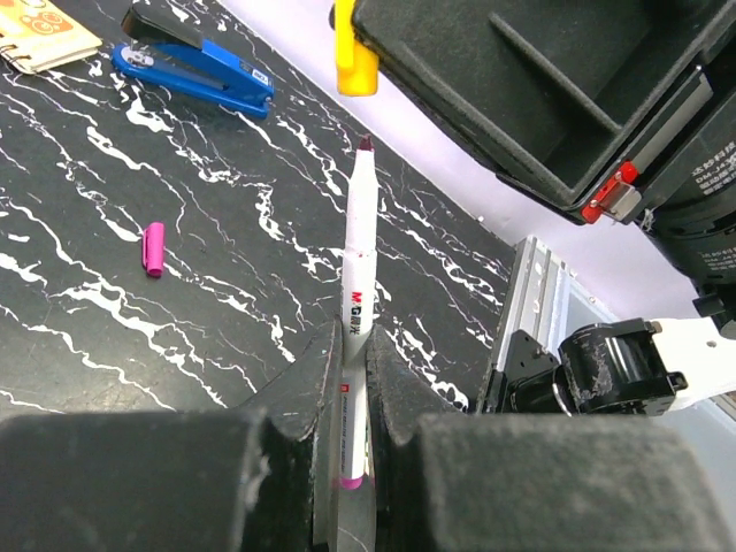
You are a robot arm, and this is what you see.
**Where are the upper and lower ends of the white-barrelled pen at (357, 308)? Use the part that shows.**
(365, 136) and (349, 489)

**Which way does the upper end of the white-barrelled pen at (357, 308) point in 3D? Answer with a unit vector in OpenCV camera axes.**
(0.05, -0.93, -0.37)

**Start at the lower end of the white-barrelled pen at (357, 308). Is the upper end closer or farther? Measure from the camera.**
closer

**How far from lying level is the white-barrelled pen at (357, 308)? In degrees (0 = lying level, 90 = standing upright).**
49 deg

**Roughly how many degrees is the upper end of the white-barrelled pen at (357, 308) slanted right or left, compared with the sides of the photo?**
right by 3 deg

